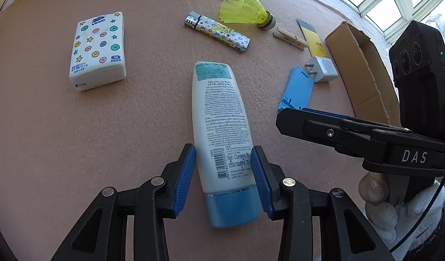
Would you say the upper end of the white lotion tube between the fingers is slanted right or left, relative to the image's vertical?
left
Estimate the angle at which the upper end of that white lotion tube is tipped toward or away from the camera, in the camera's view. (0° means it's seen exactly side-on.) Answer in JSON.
{"direction": "away", "degrees": 13}
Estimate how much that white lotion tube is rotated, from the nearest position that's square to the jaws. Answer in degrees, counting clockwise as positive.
-10
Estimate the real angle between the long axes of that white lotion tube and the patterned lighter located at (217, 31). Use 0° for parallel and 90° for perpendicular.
61°
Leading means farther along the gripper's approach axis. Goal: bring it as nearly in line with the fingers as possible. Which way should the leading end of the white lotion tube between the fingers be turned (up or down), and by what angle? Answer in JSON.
{"turn": "down", "degrees": 51}
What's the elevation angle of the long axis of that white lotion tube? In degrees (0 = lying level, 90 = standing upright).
4°
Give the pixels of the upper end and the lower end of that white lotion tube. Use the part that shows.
(211, 59) and (235, 226)
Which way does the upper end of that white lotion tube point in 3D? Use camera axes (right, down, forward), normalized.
[-0.14, -0.96, 0.25]
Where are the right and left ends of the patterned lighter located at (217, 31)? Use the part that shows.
(248, 47) and (186, 16)
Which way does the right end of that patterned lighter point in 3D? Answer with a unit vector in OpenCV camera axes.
[0.88, 0.44, 0.18]
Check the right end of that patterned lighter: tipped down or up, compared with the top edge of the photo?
down
